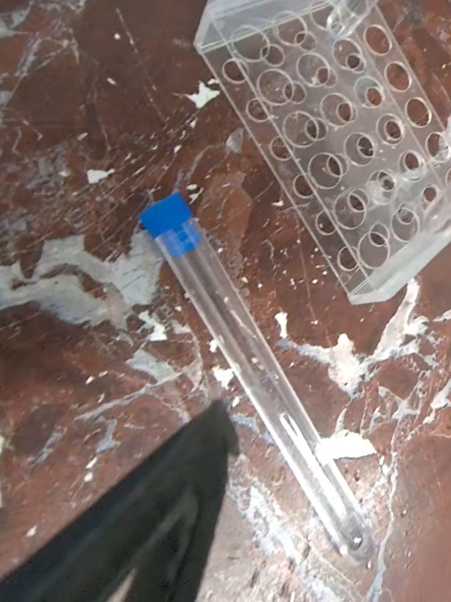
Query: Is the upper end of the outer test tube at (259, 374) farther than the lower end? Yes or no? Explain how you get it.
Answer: Ends: upper (160, 201); lower (366, 561)
Axis, lower to upper (right, down, forward): (-0.51, -0.85, -0.14)
Result: no
